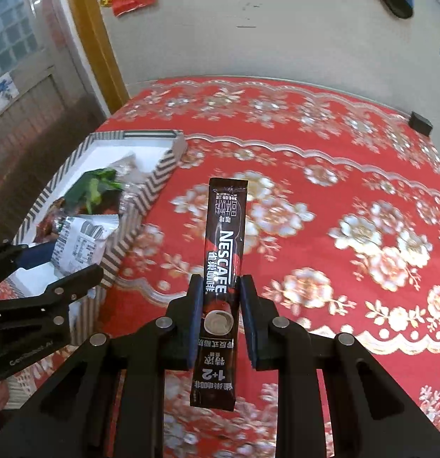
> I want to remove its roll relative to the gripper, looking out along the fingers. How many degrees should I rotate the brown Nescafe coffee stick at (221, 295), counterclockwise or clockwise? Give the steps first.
Ends: upper (227, 178); lower (213, 410)
Axis, lower to upper (right, down, forward): x=0.06, y=-0.93, z=0.36
Fingers: x=0.00, y=-0.25, z=0.97
Result: turn it 4° counterclockwise
